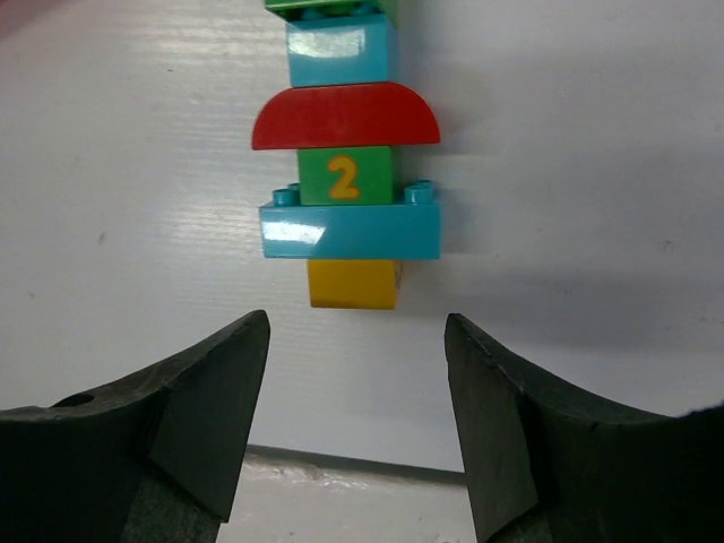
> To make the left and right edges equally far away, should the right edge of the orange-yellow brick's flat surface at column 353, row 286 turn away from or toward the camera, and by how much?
turn it away from the camera by 11 degrees
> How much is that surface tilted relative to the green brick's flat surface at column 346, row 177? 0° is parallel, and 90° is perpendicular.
2 degrees
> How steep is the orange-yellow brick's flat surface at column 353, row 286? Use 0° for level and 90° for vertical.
2 degrees
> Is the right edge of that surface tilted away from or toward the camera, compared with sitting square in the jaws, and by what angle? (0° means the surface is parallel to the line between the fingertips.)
toward by 7 degrees
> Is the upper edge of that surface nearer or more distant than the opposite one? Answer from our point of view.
nearer
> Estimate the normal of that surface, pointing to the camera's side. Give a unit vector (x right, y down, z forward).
[-0.16, 0.32, -0.93]
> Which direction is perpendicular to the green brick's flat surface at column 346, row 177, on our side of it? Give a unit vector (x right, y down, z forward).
[-0.20, 0.33, -0.92]
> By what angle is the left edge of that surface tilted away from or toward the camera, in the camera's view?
away by 14 degrees
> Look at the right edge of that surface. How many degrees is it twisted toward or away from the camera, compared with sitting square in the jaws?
toward by 10 degrees
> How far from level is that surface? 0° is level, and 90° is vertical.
1 degree
